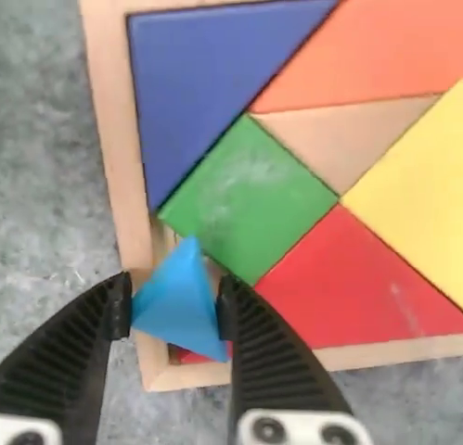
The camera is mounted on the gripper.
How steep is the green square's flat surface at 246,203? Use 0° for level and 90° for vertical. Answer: 5°
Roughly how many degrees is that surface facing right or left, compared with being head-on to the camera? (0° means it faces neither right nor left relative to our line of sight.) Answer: 12° right
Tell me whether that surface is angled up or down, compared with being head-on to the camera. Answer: down
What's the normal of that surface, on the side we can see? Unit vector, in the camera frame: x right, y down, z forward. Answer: (0.16, 0.38, -0.91)
